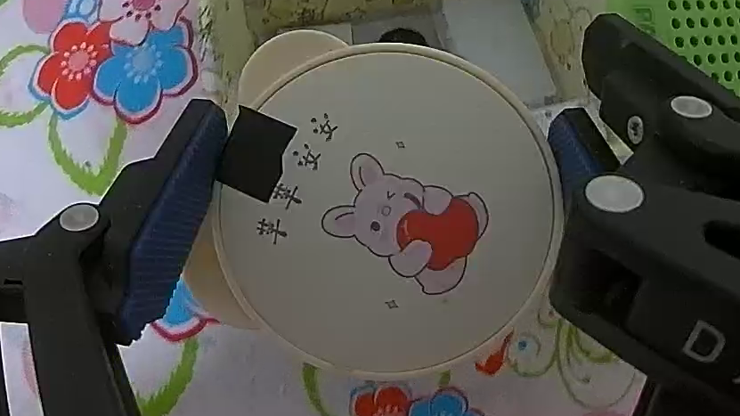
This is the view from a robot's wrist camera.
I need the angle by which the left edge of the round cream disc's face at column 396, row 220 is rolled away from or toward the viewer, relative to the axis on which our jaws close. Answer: toward by 1 degree
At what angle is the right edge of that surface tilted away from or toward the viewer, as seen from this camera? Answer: away by 3 degrees
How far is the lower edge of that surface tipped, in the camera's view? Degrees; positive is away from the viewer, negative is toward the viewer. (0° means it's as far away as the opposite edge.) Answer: 0
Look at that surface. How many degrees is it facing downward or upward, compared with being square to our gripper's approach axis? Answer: up by 42 degrees
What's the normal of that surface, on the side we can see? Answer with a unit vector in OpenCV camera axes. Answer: [0.01, -0.02, -1.00]
